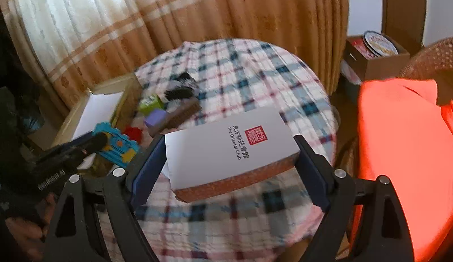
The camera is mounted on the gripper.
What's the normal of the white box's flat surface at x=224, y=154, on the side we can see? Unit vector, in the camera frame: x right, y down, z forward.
[-0.10, -0.52, -0.85]
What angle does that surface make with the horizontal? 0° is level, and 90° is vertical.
15°
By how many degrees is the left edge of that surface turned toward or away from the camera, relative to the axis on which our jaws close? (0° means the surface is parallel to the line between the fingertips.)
5° away
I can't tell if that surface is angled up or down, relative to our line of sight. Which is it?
up
